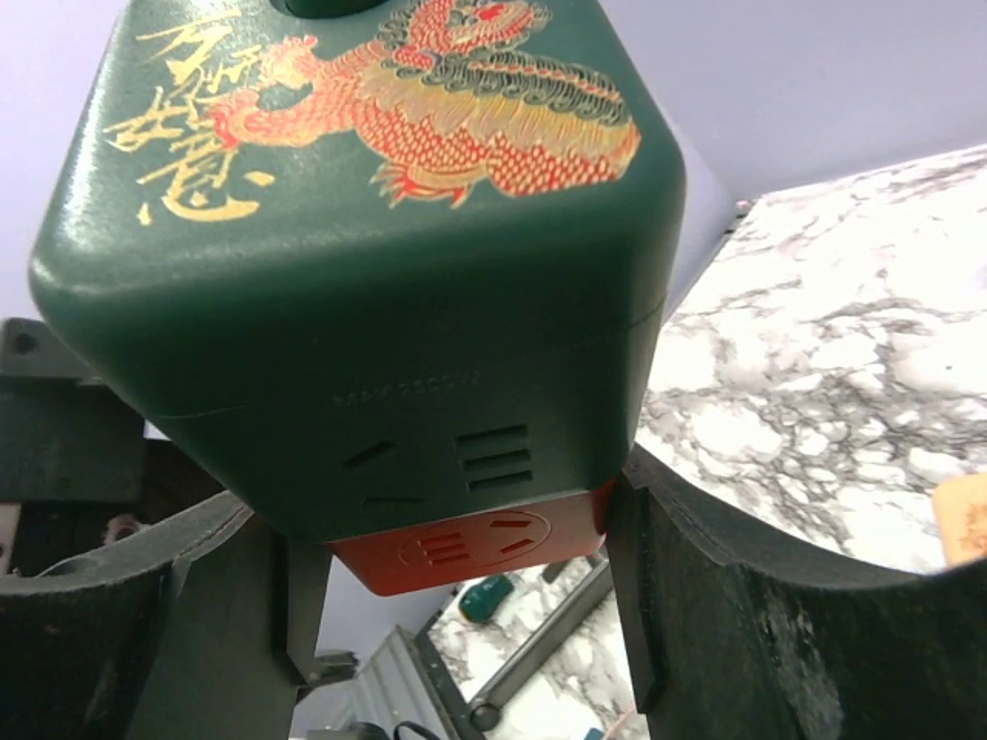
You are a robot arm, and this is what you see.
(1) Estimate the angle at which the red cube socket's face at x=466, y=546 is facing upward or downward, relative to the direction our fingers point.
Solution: 6° down
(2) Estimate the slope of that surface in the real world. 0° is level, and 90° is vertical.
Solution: 65°
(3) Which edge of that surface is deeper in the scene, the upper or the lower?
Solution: lower
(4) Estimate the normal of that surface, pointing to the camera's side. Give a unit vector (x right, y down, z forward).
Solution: [0.16, 0.81, -0.56]
